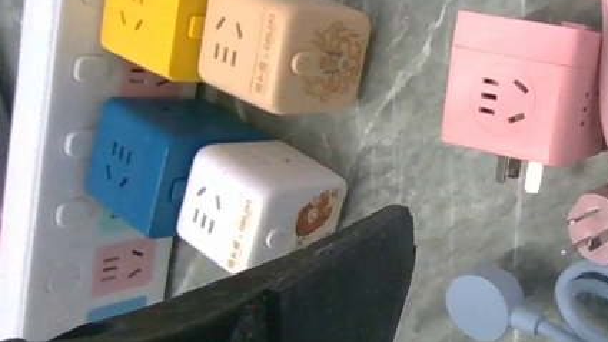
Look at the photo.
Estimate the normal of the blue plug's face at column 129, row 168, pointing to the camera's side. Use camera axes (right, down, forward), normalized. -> (-0.73, 0.08, -0.67)
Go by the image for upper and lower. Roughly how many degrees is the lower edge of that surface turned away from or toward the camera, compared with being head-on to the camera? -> 8 degrees away.
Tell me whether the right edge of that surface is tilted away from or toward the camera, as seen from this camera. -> Toward.
